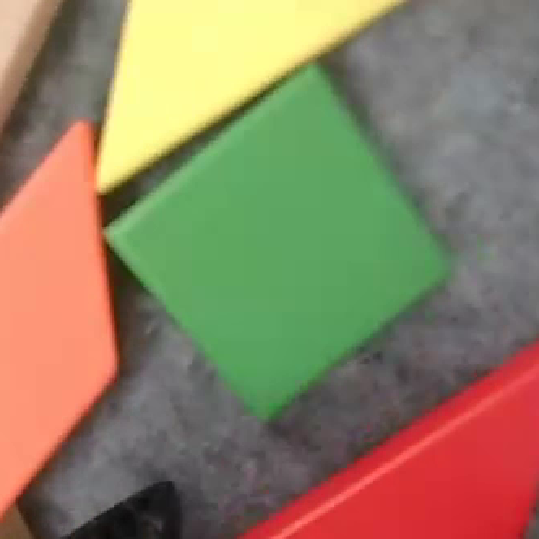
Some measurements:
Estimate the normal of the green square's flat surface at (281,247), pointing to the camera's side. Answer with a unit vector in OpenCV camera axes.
x=0.15, y=0.10, z=-0.98
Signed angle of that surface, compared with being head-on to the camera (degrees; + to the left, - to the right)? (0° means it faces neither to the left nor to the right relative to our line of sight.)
-10
